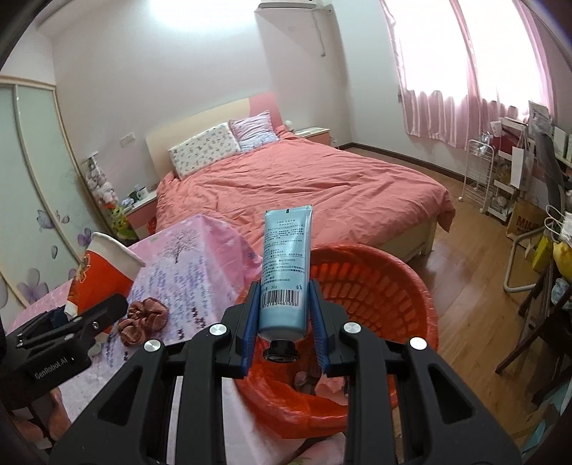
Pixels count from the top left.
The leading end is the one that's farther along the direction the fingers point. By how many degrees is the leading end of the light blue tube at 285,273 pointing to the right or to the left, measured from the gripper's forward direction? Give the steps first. Ends: upper 288,203; lower 281,342
Axis, lower to upper (right, down, forward): (0.04, -0.75, 0.66)
Fingers: (0.00, -0.26, 0.97)
Result: To the right by 3°.
